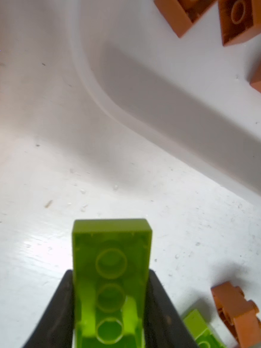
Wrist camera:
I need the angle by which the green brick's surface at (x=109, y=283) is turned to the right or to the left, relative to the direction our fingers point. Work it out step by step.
Normal (right, down, forward): (0.19, 0.17, -0.97)
Fingers: (-0.11, -0.48, 0.87)
Result: To the right by 4 deg
